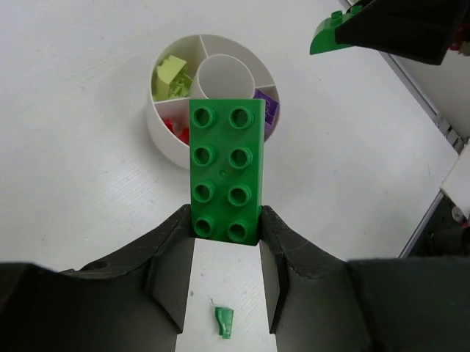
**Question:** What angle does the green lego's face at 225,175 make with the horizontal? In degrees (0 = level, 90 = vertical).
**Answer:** 39°.

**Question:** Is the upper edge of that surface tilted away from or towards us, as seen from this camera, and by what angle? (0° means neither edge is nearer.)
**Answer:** 9° towards.

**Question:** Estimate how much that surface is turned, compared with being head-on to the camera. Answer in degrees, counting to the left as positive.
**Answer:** 13

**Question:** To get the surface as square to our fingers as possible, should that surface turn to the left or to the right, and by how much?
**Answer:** Turn it 13° right.

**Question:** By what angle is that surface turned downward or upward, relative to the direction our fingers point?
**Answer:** 41° up.

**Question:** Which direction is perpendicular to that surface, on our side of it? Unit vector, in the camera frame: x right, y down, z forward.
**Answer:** (-0.18, 0.16, -0.97)

